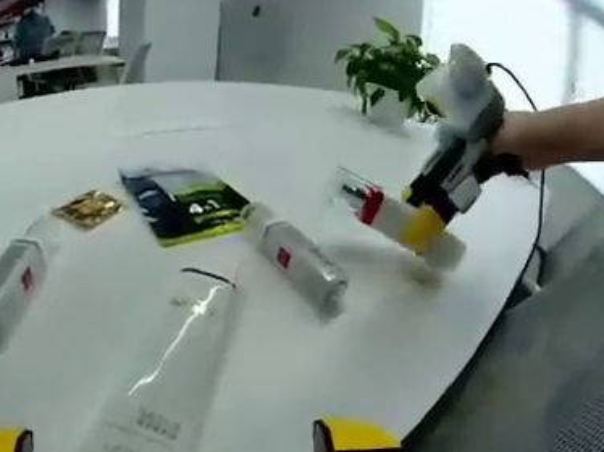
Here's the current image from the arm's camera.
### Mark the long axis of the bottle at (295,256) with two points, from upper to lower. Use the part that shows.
(245,208) and (343,307)

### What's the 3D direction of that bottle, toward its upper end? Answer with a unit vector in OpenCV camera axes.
x=-0.63, y=-0.55, z=0.54

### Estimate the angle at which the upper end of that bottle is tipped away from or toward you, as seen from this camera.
32° away from me

